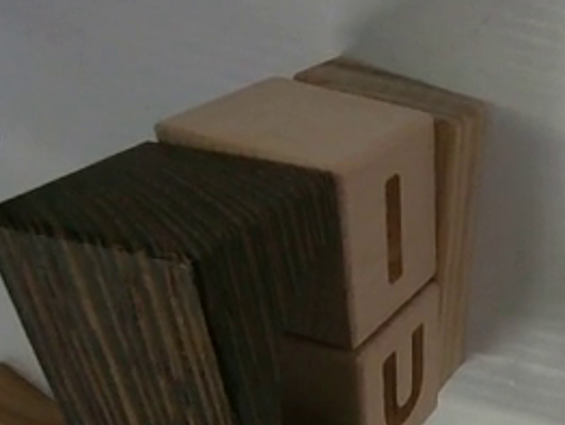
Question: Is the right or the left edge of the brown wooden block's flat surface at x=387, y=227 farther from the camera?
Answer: The right edge

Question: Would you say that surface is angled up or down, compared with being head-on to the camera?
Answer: Down

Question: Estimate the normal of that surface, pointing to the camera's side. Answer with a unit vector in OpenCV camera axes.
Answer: [0.82, 0.17, -0.54]

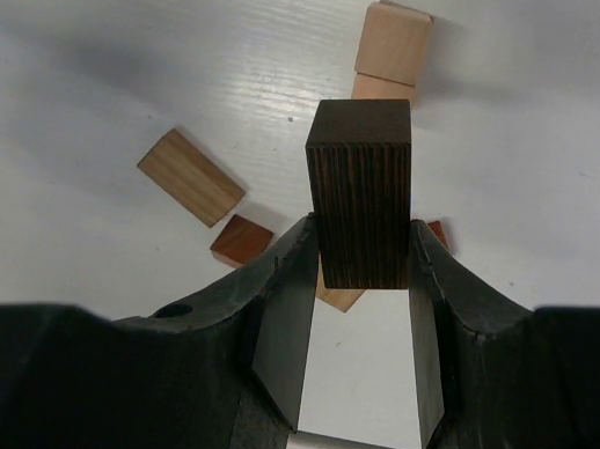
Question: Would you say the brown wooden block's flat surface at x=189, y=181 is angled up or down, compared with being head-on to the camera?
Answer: Down

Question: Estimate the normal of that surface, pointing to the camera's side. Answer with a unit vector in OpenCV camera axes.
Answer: [-0.19, 0.49, -0.85]

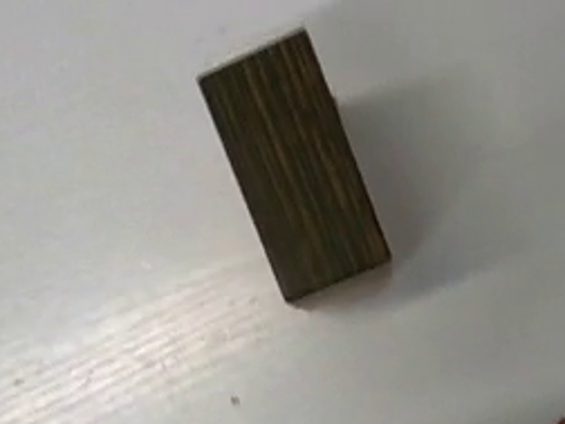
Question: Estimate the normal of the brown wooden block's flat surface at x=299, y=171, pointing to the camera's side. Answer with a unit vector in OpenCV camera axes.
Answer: [-0.12, -0.19, -0.98]

